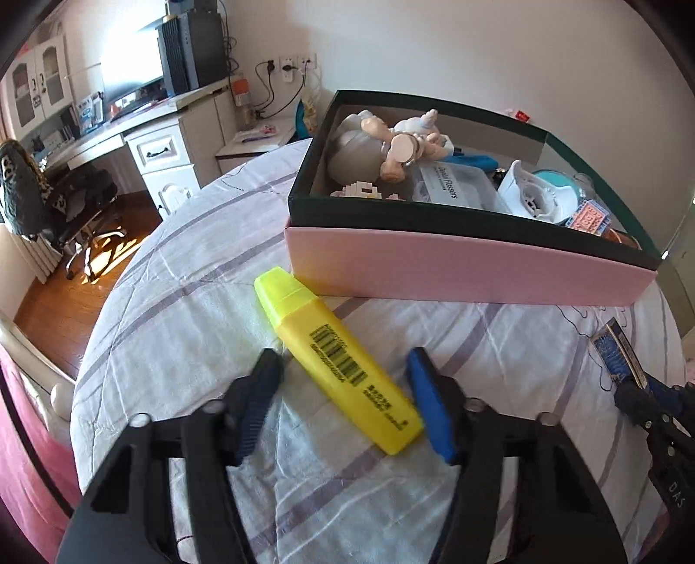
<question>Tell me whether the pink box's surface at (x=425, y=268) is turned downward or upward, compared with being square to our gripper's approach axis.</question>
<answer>Down.</answer>
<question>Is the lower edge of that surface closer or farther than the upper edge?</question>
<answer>Farther.</answer>
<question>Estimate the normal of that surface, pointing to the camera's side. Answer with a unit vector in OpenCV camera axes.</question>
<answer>[-0.06, 0.76, -0.64]</answer>
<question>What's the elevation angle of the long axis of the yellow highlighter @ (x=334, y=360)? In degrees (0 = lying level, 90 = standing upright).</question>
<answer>5°.</answer>
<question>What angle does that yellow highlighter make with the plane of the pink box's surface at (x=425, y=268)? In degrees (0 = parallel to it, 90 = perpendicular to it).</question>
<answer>46°.</answer>
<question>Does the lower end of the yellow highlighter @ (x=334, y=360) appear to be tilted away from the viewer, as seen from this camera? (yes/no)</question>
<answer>No.</answer>
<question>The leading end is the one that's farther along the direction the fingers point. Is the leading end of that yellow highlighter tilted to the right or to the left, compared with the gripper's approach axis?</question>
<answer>Left.</answer>
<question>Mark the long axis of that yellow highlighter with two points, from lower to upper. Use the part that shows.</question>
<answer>(x=409, y=442) and (x=264, y=272)</answer>
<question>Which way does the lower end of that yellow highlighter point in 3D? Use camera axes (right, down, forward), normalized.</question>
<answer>[0.64, 0.66, -0.38]</answer>
